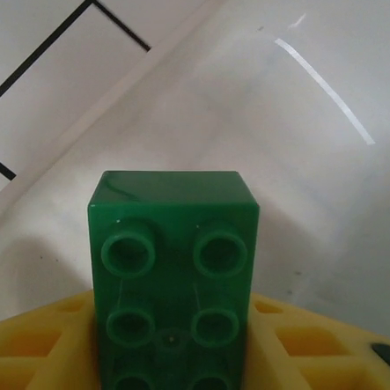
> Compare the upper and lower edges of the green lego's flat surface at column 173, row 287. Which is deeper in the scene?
lower
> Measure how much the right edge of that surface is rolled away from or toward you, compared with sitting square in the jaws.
1 degree away
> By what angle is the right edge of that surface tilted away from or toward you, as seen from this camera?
3 degrees away
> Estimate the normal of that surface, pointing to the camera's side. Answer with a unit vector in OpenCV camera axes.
(0.10, 0.31, -0.95)
